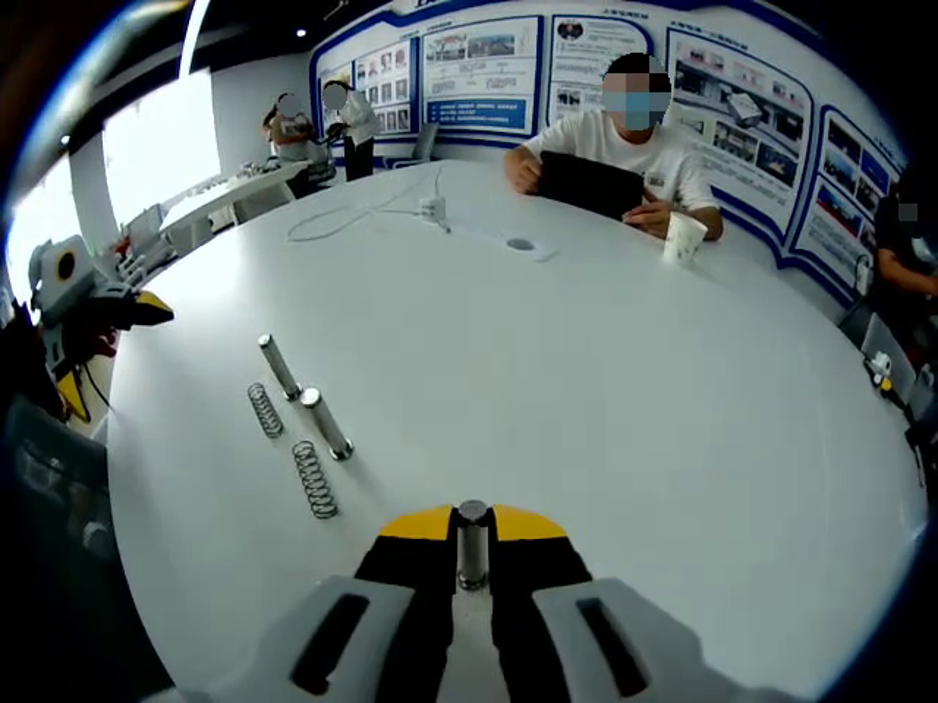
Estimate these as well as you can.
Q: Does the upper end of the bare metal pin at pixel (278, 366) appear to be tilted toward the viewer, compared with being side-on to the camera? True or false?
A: true
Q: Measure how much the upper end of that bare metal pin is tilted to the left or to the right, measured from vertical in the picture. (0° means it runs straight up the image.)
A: 29 degrees to the left
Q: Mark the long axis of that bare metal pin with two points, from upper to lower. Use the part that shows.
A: (261, 335) and (296, 397)
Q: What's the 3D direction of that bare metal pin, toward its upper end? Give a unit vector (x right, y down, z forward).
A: (0.02, -0.71, -0.70)
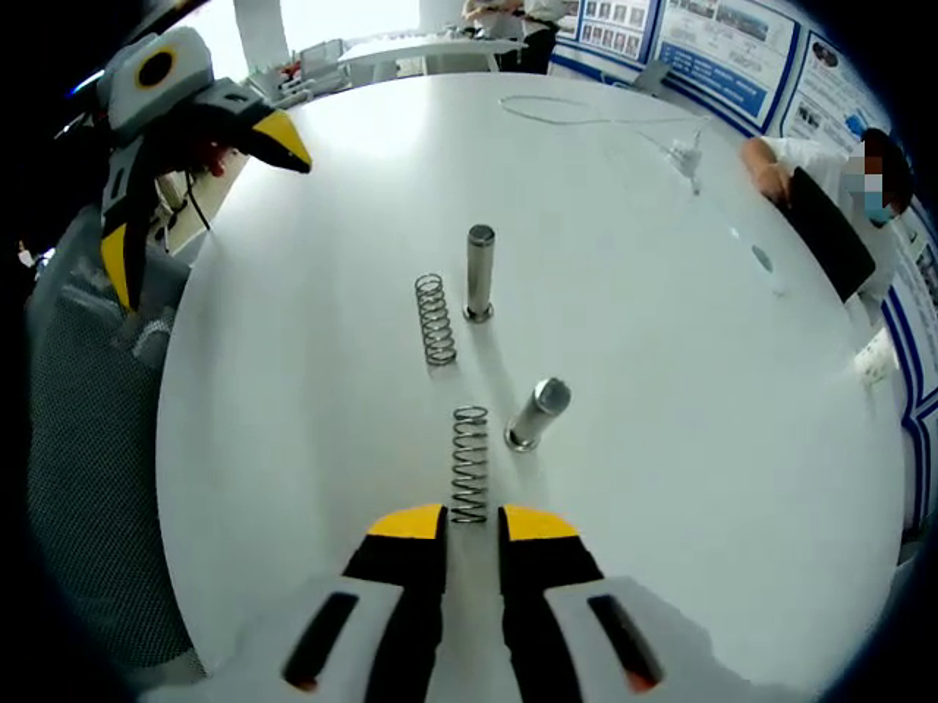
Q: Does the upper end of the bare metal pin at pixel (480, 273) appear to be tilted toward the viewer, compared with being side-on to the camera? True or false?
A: true
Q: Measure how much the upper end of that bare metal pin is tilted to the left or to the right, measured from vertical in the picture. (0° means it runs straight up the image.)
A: 2 degrees to the right
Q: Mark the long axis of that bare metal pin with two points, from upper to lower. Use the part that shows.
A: (482, 224) and (478, 323)
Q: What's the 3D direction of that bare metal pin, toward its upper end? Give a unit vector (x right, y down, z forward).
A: (0.00, -0.46, -0.89)
